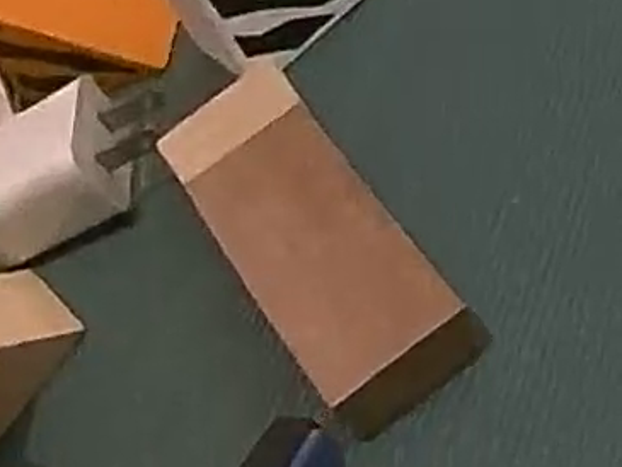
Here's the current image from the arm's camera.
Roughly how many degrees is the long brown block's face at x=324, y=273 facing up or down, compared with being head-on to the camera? 33 degrees up
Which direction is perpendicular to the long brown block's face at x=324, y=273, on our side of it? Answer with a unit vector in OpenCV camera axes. [-0.43, -0.52, -0.74]
